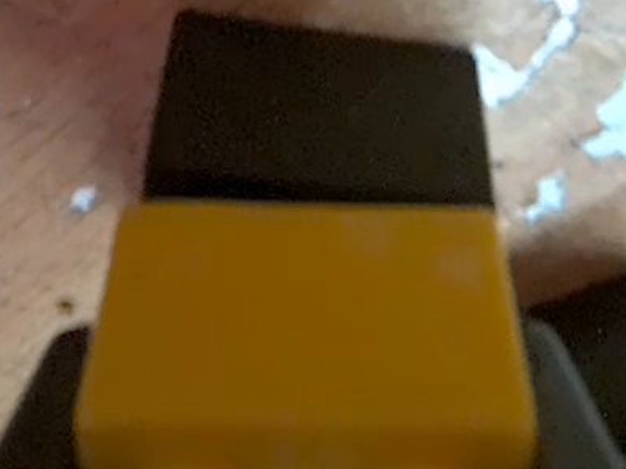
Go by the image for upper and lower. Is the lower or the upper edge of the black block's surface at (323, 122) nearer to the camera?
Lower.

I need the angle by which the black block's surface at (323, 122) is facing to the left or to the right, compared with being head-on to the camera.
11° right.

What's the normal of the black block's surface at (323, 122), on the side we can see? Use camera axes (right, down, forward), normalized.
(0.14, -0.58, -0.80)

